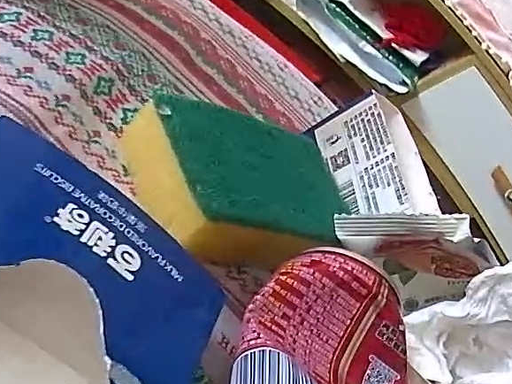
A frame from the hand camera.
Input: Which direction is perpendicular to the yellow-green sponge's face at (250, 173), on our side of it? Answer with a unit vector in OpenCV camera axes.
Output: [0.64, -0.55, -0.54]
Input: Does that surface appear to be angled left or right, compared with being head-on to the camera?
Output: Right.
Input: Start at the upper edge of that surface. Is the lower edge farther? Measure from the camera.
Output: No.
